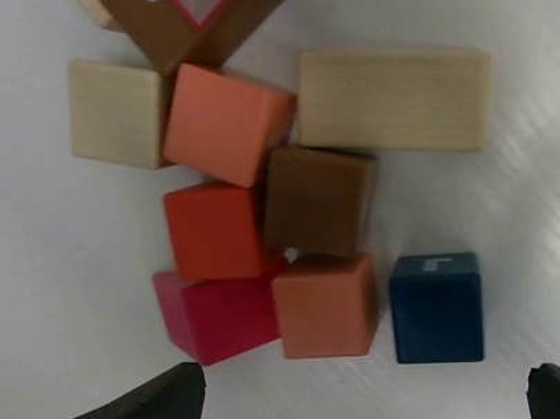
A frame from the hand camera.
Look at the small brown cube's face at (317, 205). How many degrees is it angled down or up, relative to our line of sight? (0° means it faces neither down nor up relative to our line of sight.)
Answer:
down by 9 degrees
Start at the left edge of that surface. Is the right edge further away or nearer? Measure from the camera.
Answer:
nearer
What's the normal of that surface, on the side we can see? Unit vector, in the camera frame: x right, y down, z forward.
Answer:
(-0.28, 0.17, -0.95)
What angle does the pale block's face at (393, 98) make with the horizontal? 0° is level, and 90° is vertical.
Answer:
1 degree
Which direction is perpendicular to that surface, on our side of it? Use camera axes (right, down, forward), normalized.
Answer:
(-0.31, 0.15, -0.94)
